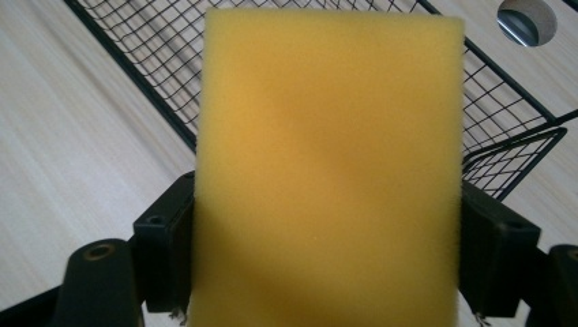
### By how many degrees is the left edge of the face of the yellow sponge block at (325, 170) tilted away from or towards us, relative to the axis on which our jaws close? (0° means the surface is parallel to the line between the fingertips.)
0°.

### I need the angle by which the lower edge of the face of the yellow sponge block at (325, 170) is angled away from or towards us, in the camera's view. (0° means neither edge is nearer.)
3° away.

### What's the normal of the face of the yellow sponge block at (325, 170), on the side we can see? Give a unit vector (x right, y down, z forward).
(0.00, 0.03, -1.00)

